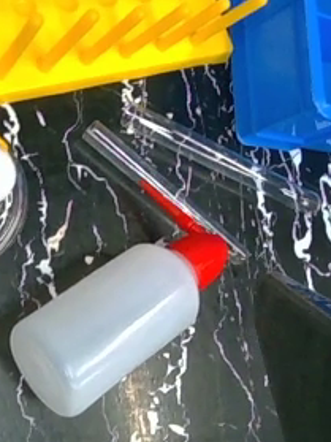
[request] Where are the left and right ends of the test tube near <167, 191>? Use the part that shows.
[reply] <86, 129> and <249, 254>
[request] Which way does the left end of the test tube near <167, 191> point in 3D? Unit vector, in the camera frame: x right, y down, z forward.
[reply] (-0.70, -0.52, -0.48)
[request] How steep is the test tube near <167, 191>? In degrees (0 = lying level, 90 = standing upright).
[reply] 4 degrees
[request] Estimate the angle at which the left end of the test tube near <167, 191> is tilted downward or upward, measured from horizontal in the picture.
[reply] 37 degrees upward
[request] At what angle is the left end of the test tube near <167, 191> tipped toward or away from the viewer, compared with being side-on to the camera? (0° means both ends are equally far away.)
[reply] 28 degrees toward the viewer
